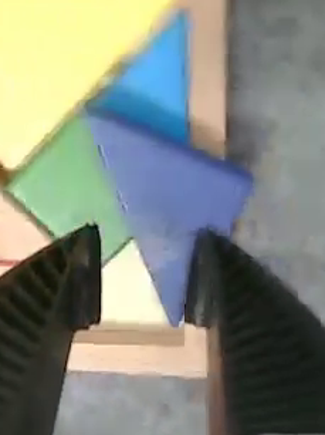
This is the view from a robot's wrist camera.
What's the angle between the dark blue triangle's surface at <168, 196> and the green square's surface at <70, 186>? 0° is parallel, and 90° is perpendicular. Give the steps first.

Normal (right, down, forward): (-0.12, 0.34, -0.93)
Other normal: (-0.10, 0.32, -0.94)
Result: 2°

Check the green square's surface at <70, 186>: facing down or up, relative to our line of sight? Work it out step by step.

Normal (right, down, forward): (-0.10, 0.32, -0.94)
Result: Down

